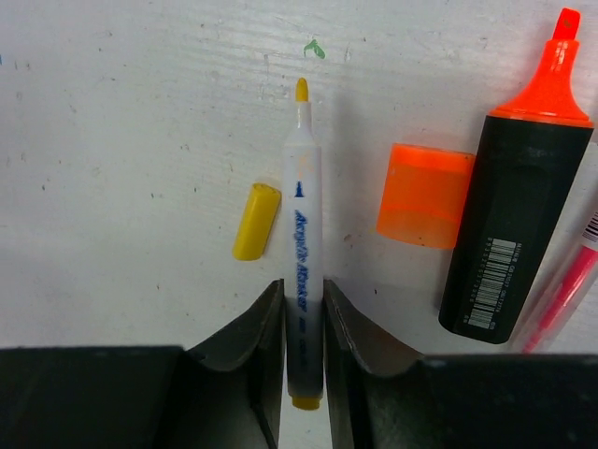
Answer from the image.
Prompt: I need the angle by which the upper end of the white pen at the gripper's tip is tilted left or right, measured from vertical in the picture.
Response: 1° left

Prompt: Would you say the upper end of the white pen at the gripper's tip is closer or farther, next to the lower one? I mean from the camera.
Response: closer

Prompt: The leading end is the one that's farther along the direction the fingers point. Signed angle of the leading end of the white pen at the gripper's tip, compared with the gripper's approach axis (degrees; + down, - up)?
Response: -50

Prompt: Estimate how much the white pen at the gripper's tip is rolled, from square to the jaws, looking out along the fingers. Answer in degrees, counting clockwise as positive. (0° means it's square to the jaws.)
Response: -1

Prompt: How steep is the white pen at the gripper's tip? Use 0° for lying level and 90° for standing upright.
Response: 6°

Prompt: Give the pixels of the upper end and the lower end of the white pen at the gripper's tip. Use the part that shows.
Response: (299, 79) and (306, 409)

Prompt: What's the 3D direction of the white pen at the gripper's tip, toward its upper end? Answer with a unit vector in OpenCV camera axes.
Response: [-0.02, -0.99, -0.16]

